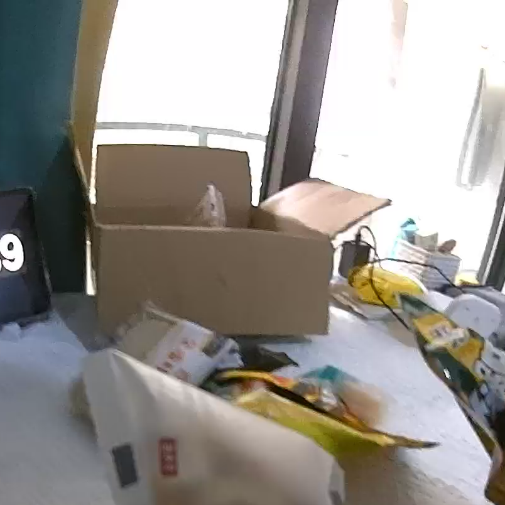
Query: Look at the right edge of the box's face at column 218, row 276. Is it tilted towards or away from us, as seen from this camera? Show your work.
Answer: Normal (right, down, forward): [0.42, -0.01, -0.91]
Result: Away
